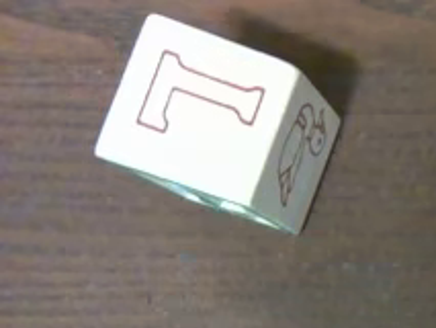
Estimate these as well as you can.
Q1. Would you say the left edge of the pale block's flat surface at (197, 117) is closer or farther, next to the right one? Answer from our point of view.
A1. Farther.

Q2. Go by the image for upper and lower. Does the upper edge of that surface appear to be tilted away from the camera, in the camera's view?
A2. Yep.

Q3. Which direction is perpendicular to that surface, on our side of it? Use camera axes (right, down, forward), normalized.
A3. x=-0.39, y=-0.22, z=-0.89

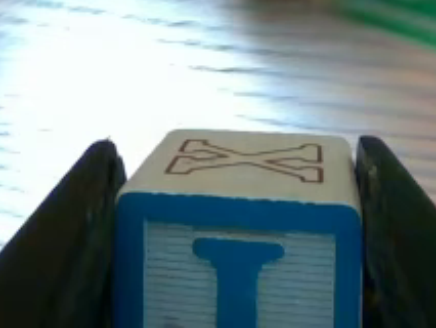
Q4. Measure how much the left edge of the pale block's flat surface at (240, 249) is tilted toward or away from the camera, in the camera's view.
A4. 5° away.

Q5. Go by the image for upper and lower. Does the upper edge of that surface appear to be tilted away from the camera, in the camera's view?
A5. Nope.

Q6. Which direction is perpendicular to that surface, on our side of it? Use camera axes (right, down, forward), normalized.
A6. x=-0.11, y=0.36, z=-0.92

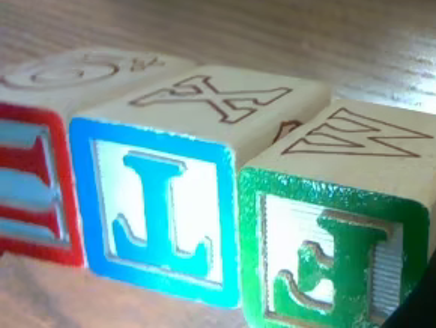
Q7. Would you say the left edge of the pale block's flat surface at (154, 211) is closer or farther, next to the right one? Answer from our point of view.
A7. Farther.

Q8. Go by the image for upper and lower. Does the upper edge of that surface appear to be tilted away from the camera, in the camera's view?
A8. Nope.

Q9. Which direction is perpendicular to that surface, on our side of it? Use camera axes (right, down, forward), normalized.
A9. x=-0.57, y=0.36, z=-0.74

